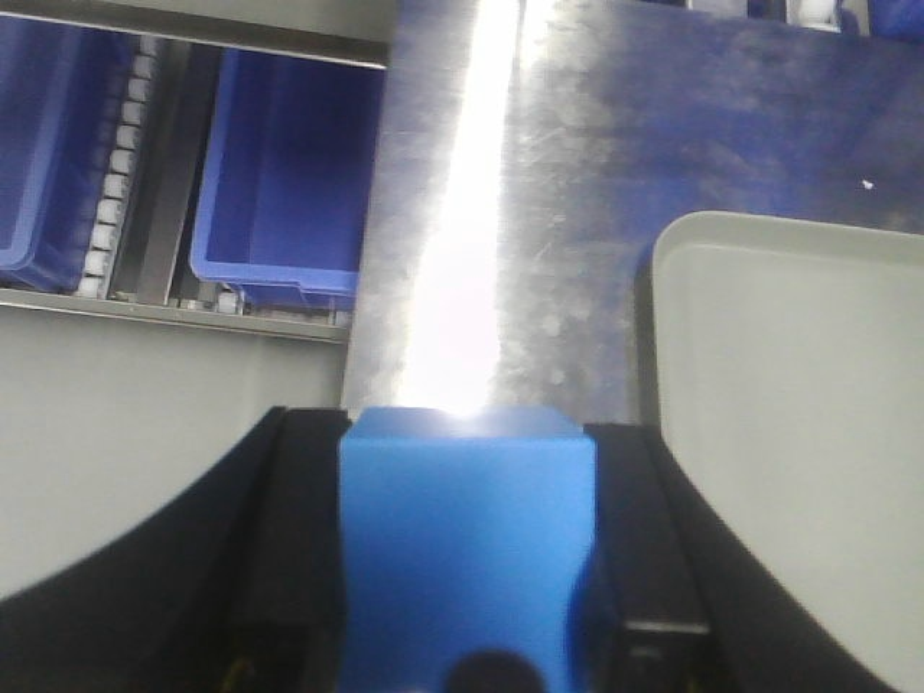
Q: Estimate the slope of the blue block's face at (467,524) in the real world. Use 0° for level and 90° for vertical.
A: 30 degrees.
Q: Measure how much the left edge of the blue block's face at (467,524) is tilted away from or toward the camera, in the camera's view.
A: Toward by 4 degrees.
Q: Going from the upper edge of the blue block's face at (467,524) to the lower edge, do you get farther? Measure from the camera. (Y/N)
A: Y
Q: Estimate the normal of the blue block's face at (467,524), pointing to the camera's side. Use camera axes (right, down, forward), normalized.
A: (0.06, 0.15, -0.99)
